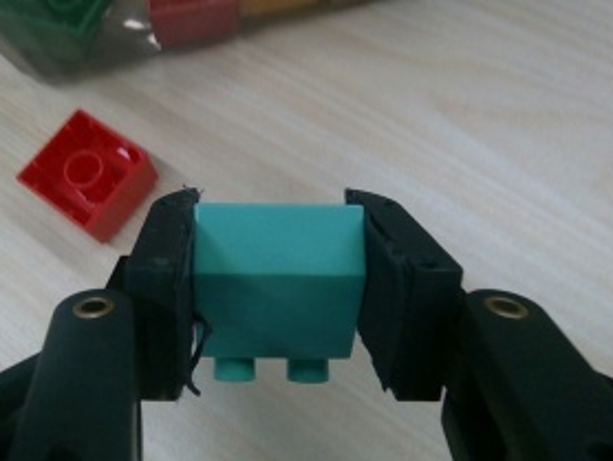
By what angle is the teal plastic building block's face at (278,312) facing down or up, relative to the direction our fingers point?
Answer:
Down by 7°.
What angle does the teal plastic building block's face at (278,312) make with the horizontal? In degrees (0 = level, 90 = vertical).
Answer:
46°.
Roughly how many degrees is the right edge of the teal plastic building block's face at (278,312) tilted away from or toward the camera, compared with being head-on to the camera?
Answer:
Away by 4°.
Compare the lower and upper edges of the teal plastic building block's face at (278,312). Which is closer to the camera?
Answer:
Upper.
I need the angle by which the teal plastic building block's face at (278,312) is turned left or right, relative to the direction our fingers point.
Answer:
Left by 2°.
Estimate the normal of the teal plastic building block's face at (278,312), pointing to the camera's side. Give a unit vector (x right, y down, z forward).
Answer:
[0.11, 0.49, -0.87]
